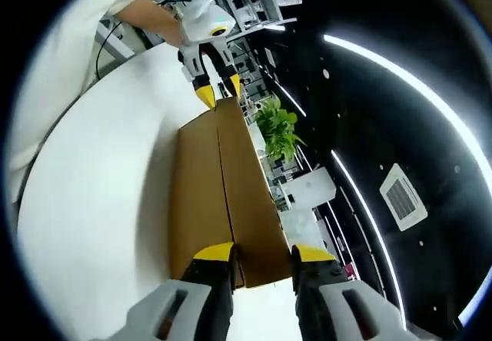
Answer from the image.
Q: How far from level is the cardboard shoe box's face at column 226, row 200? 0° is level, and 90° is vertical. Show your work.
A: Normal (right, down, forward): (-0.47, -0.51, -0.72)
Up: (0.89, -0.39, -0.21)
Result: 86 degrees
